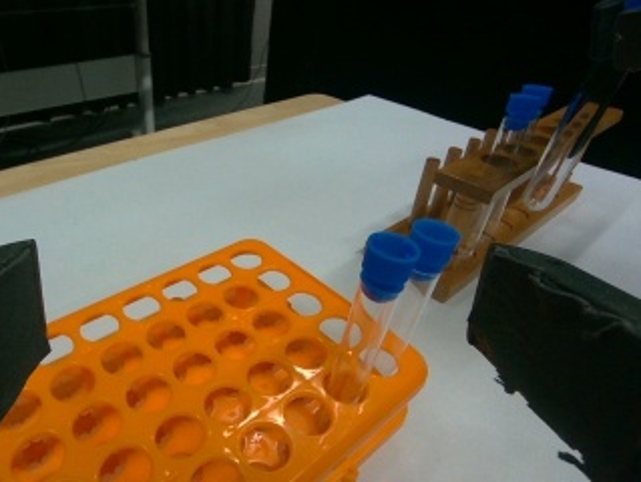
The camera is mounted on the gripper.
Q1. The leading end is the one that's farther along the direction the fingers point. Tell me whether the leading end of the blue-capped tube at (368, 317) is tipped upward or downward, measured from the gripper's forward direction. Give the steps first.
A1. Ends: lower (339, 400); upper (397, 234)
Axis, upper to lower (right, down, forward): (-0.16, 0.79, 0.59)
Fingers: (-0.22, -0.32, 0.92)
Result: Downward

